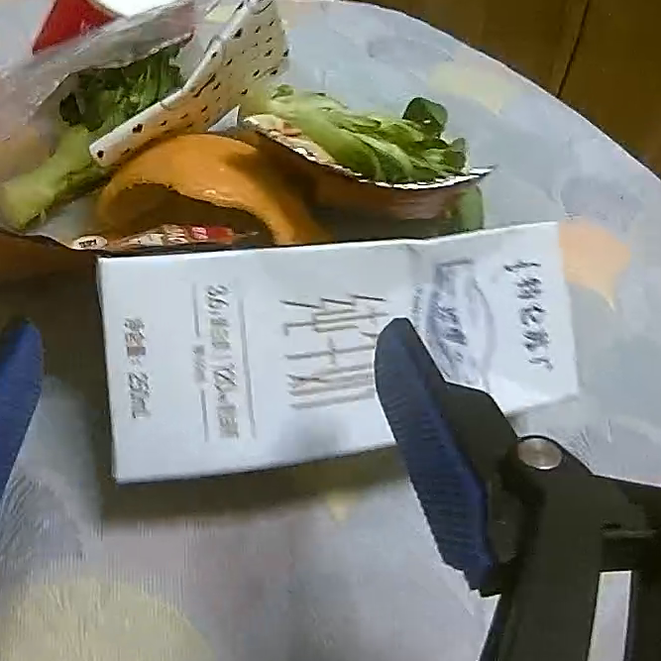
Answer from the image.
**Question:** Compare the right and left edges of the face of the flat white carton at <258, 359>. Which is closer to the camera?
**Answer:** the left edge

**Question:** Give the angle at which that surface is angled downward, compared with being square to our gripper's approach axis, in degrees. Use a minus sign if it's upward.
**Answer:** -31

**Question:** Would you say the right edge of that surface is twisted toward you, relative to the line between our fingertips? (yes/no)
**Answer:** no

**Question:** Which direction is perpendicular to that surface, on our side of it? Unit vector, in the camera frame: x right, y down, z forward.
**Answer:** (0.36, -0.05, -0.93)

